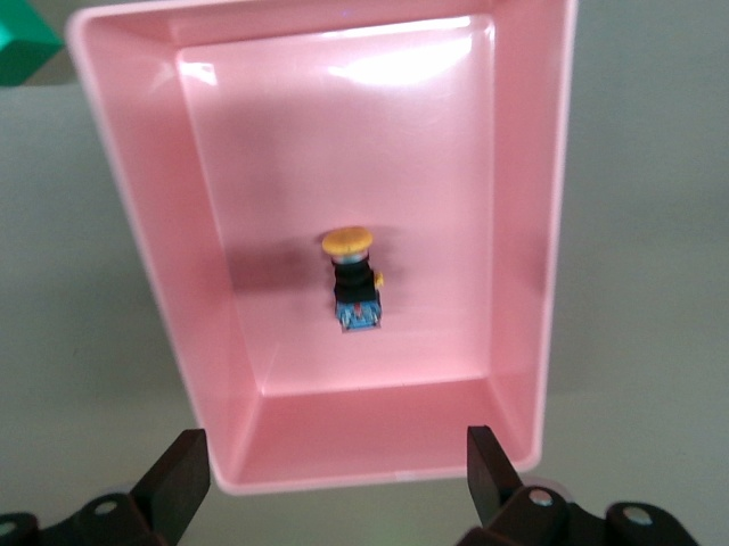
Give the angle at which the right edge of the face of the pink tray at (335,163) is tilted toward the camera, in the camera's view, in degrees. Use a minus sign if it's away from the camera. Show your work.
Normal (right, down, forward): [-0.01, 0.42, -0.91]
Result: 4
